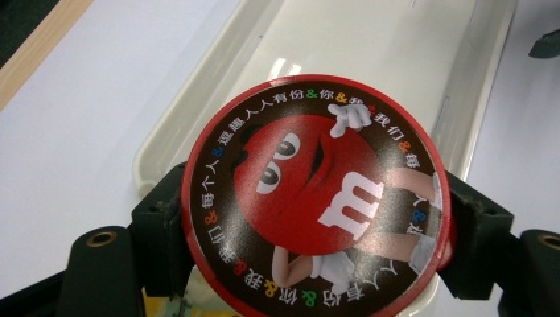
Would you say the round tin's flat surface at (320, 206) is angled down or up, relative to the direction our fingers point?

Up.

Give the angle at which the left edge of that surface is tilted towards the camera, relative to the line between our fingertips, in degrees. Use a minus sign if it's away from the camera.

-3

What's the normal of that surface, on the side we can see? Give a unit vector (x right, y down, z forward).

[-0.05, -0.28, -0.96]

